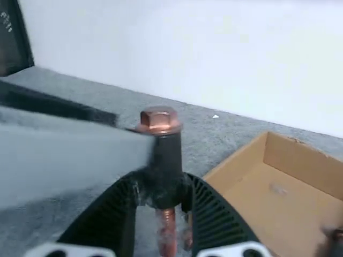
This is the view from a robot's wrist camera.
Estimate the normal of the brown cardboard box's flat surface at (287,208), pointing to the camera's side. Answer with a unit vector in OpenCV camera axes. (0.01, -0.86, -0.51)
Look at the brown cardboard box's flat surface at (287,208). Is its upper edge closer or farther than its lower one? Farther
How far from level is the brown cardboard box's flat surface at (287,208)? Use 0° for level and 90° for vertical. 0°
